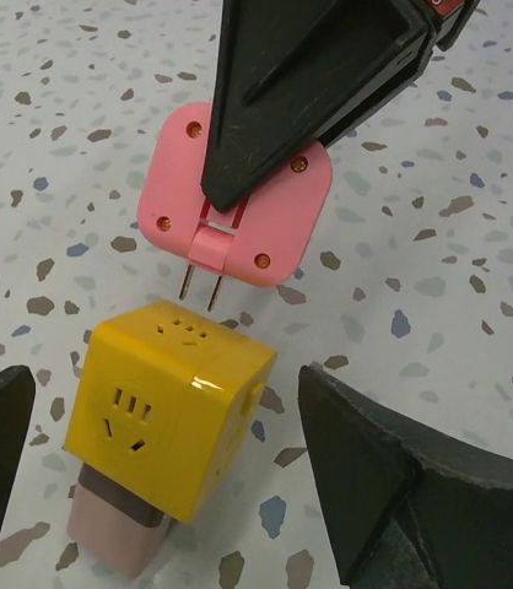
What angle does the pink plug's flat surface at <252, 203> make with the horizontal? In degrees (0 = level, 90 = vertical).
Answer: 43 deg
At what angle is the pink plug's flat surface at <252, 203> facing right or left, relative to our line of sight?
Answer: 10 deg left
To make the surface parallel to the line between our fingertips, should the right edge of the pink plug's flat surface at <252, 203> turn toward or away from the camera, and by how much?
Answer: turn it 18 deg away from the camera
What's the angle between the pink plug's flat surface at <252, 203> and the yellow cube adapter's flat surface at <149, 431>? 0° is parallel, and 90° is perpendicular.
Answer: 7 deg
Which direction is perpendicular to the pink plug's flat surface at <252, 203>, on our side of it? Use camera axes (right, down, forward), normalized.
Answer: x=-0.17, y=0.10, z=-0.98
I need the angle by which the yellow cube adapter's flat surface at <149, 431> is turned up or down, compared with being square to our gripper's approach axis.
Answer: 38 deg up
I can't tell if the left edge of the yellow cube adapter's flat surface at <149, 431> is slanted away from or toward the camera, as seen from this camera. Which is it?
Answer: away from the camera
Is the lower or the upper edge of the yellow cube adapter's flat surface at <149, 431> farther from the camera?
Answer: the lower edge
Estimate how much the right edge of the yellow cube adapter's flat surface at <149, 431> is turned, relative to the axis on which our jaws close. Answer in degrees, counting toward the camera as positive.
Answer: 25
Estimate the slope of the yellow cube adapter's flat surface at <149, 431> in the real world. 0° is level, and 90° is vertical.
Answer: 48 deg
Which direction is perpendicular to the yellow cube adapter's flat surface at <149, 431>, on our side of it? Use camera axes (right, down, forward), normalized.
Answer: x=-0.28, y=0.15, z=-0.95
